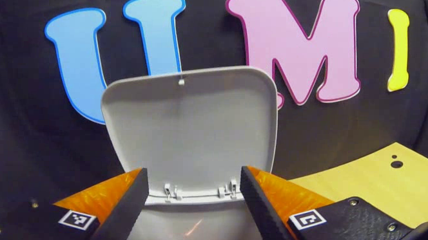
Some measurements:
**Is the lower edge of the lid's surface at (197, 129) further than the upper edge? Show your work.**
Normal (right, down, forward): (0.12, 0.46, -0.88)
Result: Yes

